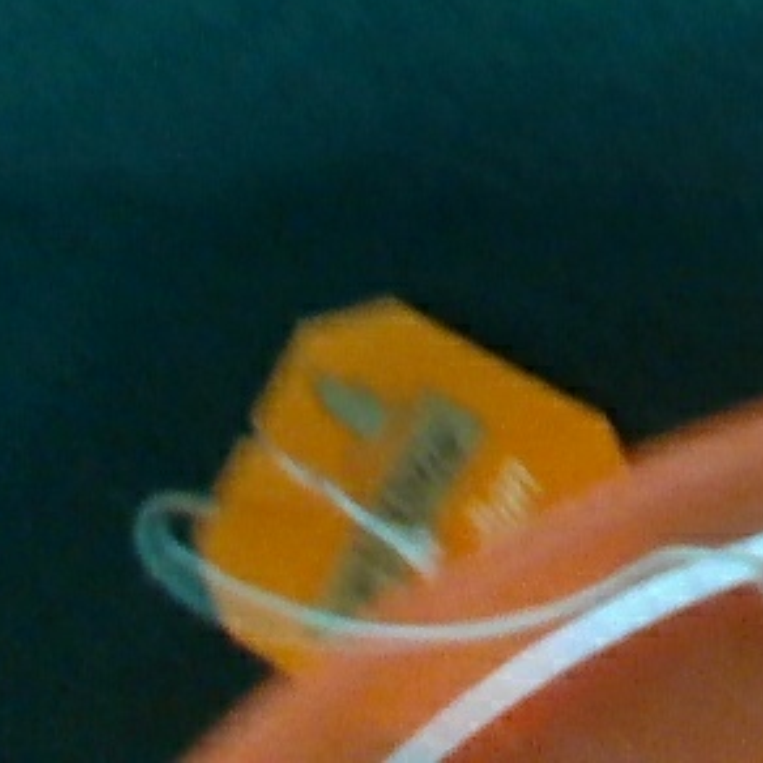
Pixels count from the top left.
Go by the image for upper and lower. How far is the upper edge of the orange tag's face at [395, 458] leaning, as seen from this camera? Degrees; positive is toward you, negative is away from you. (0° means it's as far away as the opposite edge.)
10

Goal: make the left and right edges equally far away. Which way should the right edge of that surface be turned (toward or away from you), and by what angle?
Turn it 7 degrees away from me.

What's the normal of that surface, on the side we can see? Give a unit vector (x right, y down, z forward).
[-0.13, 0.13, -0.98]

